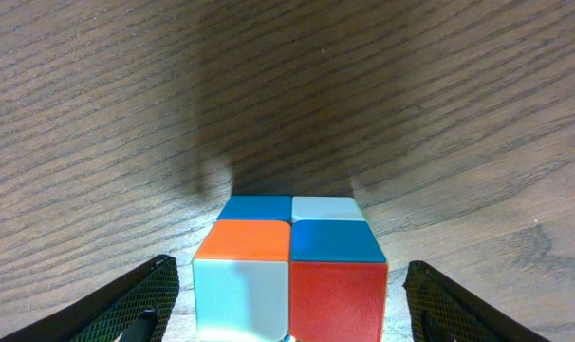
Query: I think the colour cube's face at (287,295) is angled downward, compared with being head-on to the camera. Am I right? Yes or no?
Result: yes
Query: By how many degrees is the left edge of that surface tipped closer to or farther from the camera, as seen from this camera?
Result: farther from the camera by 2°
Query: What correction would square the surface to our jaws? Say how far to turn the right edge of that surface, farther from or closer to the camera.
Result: turn it farther from the camera by 1°
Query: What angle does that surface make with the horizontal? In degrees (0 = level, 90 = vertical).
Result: 5°
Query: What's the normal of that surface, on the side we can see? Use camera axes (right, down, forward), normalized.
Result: (-0.03, 0.14, -0.99)
